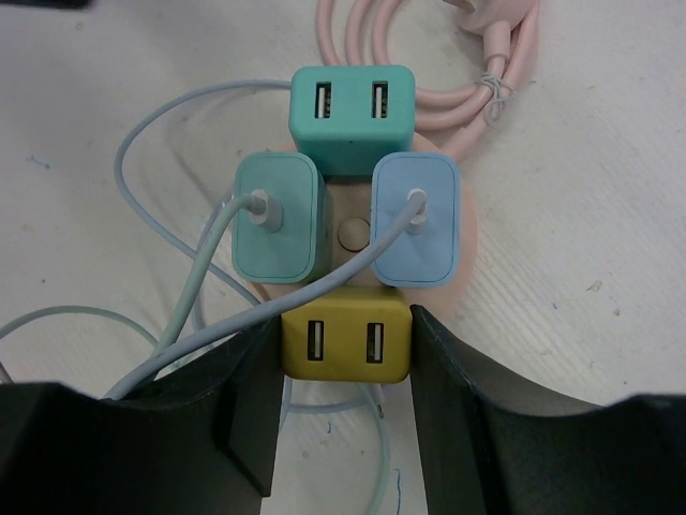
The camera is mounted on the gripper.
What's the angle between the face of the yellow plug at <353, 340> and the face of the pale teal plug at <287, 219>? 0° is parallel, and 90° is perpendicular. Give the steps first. Normal (right, down, forward): (-0.03, -0.01, -1.00)
Other normal: (-0.12, -0.09, -0.99)
Result: 7°
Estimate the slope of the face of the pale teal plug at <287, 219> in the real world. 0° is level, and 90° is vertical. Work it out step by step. Normal (right, down, forward): (-0.12, -0.09, -0.99)
Up: (-0.15, -0.07, -0.99)
Result: 2°
